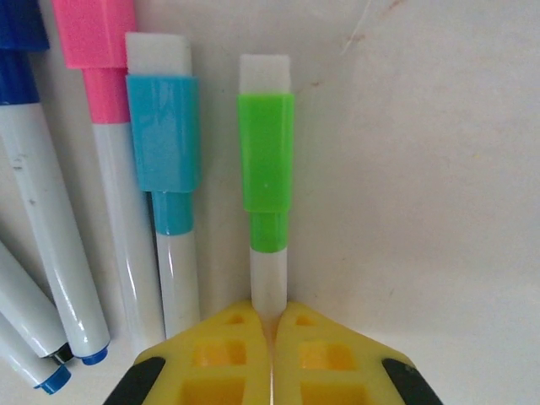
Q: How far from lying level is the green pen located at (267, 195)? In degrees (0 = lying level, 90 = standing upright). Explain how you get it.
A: Ends: upper (262, 54); lower (271, 333)
Axis, lower to upper (right, down, forward): (-0.03, -0.90, -0.43)
Up: (-0.03, 0.34, -0.94)
Result: 5°.
